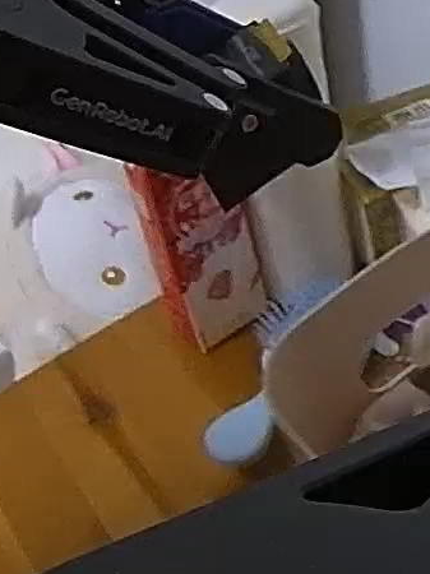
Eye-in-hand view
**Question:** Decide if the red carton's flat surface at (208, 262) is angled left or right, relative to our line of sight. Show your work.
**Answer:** Normal (right, down, forward): (0.48, 0.44, -0.76)
Result: Right

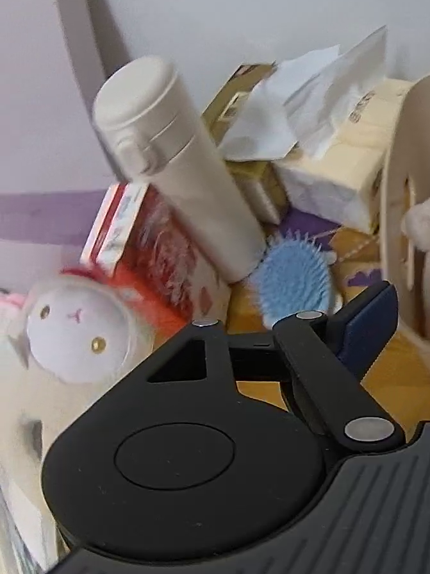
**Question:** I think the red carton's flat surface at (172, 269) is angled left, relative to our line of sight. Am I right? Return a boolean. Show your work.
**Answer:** Normal (right, down, forward): (0.85, 0.03, -0.52)
Result: False

